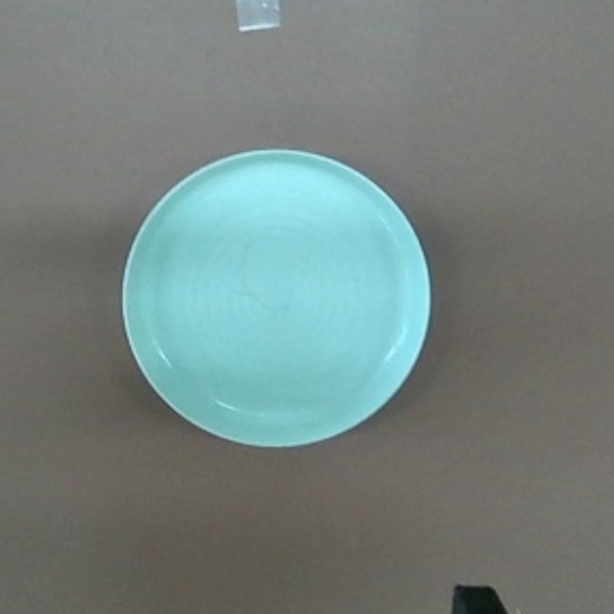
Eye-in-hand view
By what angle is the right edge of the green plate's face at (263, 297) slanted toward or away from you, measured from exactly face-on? 1 degree away
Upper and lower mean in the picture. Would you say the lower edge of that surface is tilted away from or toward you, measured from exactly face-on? away
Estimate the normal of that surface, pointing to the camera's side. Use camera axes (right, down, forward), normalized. [0.06, 0.27, -0.96]
